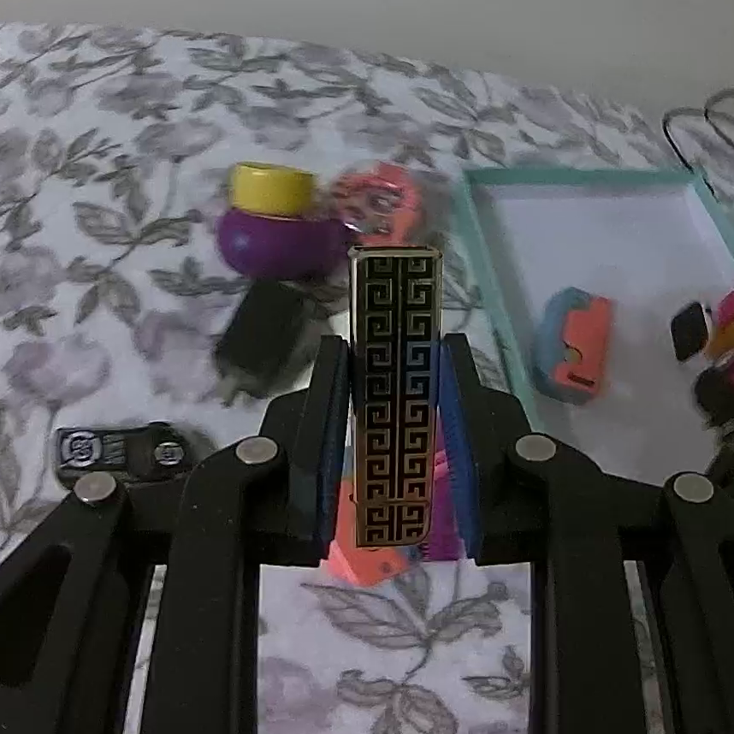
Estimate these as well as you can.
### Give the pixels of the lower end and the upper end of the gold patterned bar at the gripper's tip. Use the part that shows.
(x=393, y=546) and (x=394, y=247)

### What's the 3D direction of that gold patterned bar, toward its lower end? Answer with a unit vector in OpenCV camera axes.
[0.01, 0.96, 0.29]

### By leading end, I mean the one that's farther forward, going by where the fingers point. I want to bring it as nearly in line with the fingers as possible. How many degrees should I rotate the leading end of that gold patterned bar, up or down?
turn it down by 75°

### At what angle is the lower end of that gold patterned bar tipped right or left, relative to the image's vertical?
0°

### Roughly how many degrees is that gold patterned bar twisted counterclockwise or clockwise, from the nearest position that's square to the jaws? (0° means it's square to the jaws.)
0°

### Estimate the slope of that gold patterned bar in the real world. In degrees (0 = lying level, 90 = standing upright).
40°

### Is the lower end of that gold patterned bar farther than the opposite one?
yes

